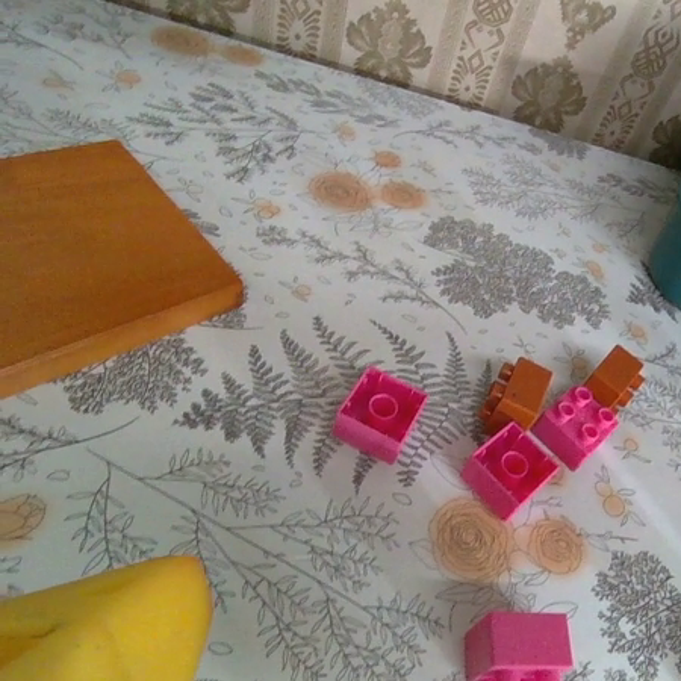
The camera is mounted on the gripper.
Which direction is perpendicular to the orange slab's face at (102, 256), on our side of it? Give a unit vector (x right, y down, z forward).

(0.15, -0.62, -0.77)

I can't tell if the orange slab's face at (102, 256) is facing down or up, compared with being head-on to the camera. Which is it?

up

